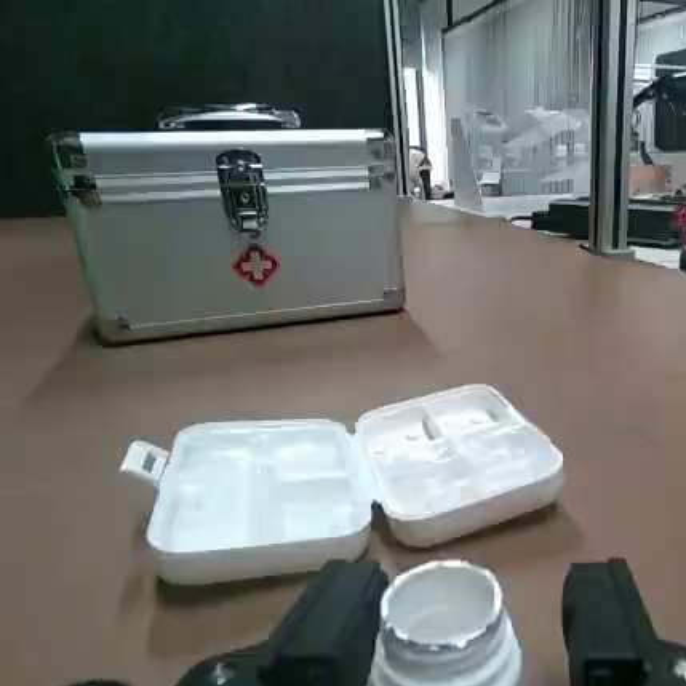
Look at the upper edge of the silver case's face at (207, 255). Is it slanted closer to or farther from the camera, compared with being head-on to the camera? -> Closer
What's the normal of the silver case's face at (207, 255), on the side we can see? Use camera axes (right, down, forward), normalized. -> (0.14, 0.28, -0.95)
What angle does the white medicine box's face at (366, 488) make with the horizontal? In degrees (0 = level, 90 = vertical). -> 2°
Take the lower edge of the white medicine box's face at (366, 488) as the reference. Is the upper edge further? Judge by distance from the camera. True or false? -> True
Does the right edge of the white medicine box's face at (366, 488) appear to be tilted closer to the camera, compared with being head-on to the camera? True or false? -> True
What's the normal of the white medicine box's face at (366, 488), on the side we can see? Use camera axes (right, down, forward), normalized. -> (-0.14, -0.96, -0.26)
